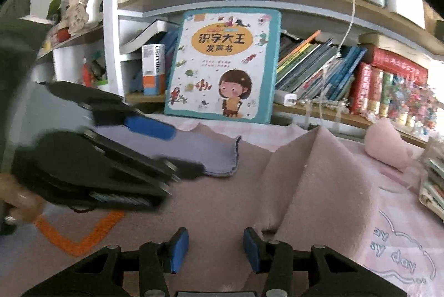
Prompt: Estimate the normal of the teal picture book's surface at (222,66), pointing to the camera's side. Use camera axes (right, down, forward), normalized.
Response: x=-0.31, y=0.06, z=-0.95

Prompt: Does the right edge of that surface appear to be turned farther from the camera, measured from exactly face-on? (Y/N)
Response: N

